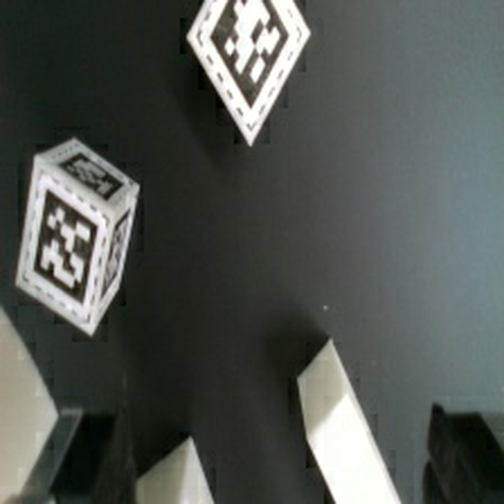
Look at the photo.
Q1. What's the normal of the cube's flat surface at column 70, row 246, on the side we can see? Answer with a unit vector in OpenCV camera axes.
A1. x=0.00, y=0.26, z=-0.96

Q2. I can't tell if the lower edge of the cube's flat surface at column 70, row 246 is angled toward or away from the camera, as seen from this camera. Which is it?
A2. away from the camera

